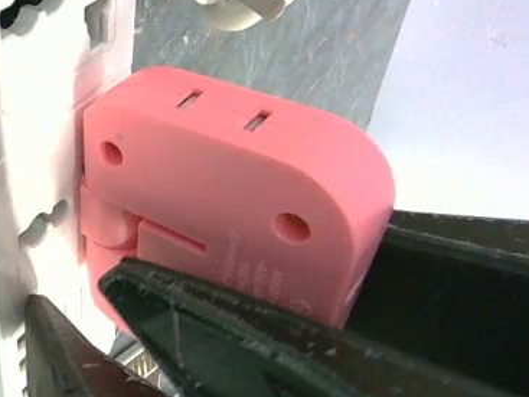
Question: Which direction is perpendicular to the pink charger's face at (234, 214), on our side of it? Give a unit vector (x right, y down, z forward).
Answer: x=-0.44, y=0.50, z=-0.75

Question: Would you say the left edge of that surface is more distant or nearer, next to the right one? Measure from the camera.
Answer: More distant

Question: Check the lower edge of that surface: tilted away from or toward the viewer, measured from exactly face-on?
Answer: Away

